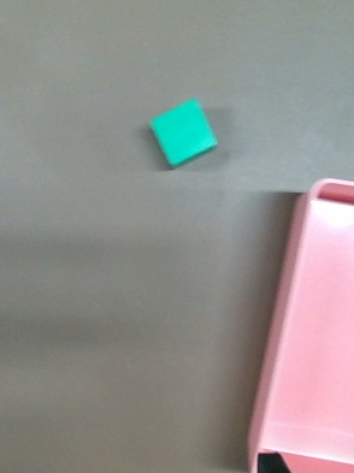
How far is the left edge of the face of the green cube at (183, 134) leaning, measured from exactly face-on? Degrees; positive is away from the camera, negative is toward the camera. 4
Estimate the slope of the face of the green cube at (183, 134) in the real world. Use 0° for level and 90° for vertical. 2 degrees
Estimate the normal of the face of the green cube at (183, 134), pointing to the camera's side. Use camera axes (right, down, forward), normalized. [-0.08, 0.09, -0.99]
